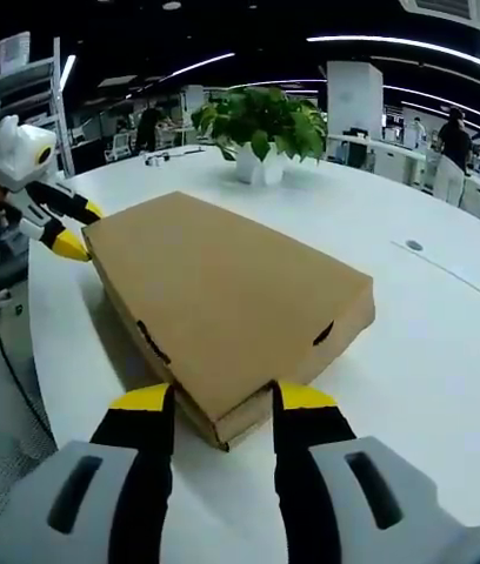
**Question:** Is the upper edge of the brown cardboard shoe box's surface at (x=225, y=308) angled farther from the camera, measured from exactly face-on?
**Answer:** yes

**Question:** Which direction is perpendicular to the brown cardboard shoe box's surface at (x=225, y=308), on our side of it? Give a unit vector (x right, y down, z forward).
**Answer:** x=-0.02, y=-0.76, z=-0.65

